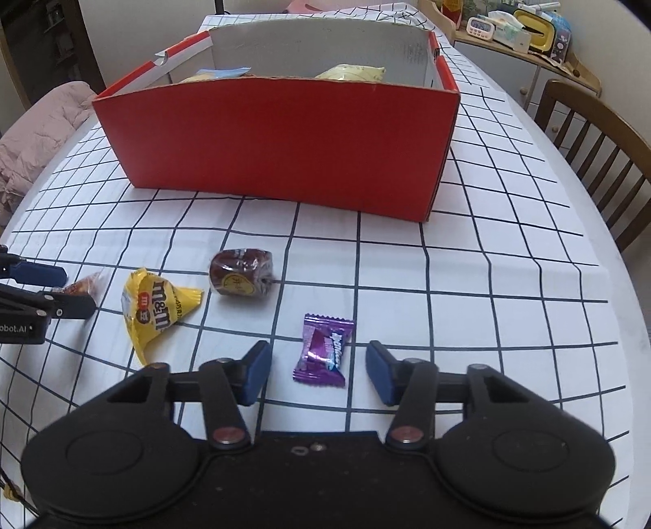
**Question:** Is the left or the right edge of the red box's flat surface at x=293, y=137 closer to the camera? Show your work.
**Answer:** Normal (right, down, forward): (-0.23, 0.85, -0.48)
Result: Right.

